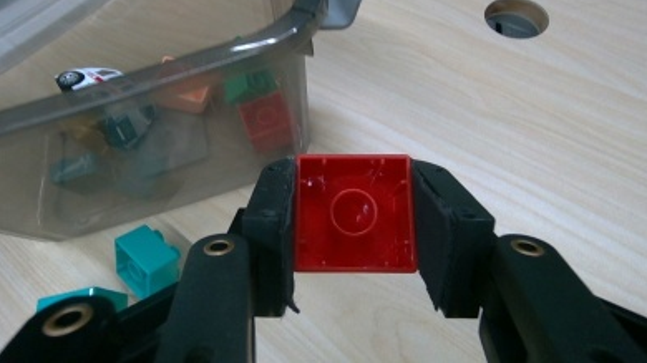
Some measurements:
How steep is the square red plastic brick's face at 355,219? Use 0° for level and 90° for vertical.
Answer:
11°
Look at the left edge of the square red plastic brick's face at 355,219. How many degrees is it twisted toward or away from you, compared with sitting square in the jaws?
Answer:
5° away
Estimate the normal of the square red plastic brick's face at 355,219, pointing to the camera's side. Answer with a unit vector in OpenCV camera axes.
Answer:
[-0.07, -0.24, -0.97]
